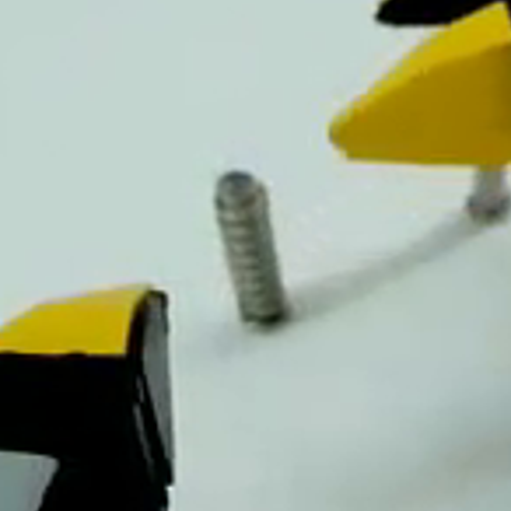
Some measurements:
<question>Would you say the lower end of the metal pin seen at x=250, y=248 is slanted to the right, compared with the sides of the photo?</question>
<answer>Yep.</answer>
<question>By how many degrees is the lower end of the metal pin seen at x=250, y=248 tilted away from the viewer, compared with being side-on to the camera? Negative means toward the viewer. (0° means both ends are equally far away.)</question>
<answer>45</answer>
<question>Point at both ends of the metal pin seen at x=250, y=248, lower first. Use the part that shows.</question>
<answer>x=267, y=325 and x=235, y=171</answer>
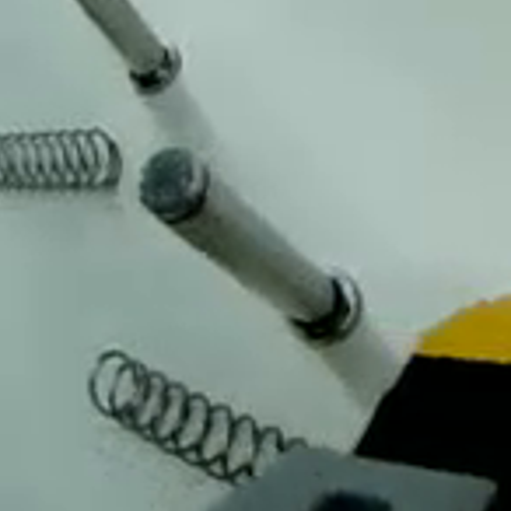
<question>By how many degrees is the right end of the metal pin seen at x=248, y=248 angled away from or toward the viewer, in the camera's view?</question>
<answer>54° away from the viewer.</answer>
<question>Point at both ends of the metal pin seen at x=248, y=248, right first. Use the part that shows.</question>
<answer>x=353, y=329 and x=148, y=158</answer>
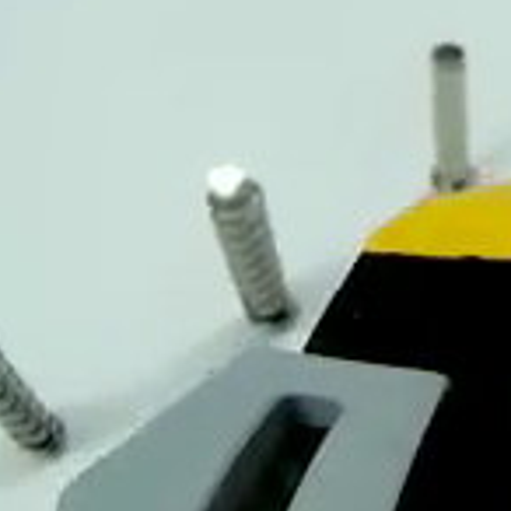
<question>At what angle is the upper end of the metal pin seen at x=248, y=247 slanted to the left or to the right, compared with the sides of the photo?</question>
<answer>18° to the left.</answer>
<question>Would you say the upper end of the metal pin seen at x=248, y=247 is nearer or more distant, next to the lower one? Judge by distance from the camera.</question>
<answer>Nearer.</answer>
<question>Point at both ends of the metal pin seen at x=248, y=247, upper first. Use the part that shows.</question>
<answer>x=225, y=168 and x=276, y=325</answer>
